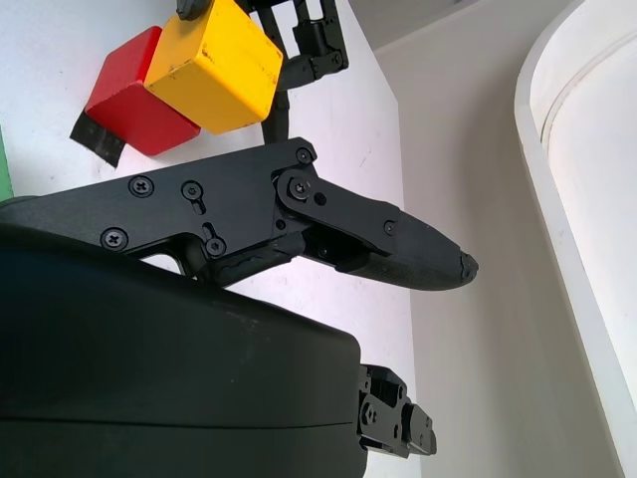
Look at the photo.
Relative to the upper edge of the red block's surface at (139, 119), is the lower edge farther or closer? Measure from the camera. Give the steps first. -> Normal (right, down, forward): x=-0.04, y=0.88, z=-0.47
Result: Farther.
